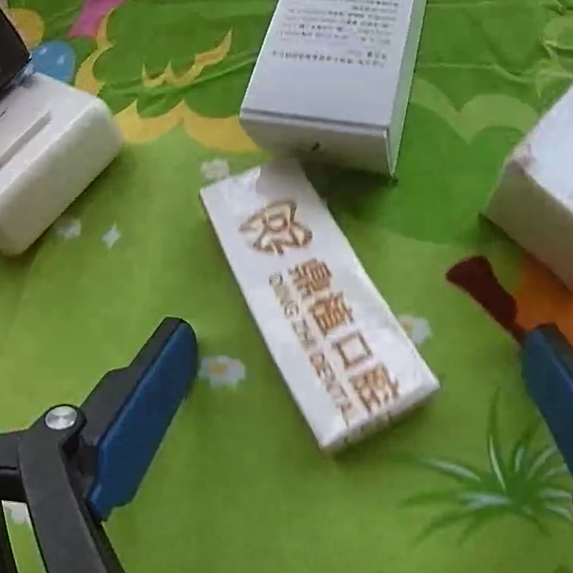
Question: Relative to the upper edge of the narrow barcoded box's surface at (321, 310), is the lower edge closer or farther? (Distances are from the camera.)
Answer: Closer.

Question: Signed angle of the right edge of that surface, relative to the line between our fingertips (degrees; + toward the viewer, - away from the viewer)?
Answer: 1

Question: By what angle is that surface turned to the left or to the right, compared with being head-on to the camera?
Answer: 6 deg to the left.

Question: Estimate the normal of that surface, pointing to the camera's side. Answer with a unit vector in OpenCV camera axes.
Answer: [-0.16, -0.39, -0.91]

